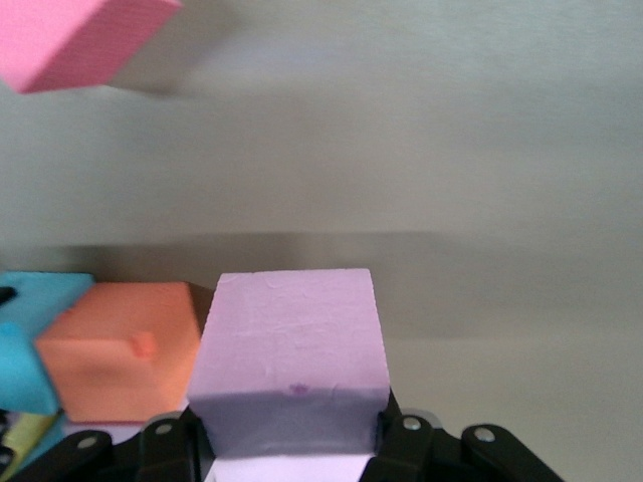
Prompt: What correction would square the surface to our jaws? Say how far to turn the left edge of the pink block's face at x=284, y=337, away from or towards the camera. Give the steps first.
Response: Normal (right, down, forward): [0.00, -0.83, -0.56]
Line between the fingertips: [1.00, -0.01, 0.00]
Result: 0°.

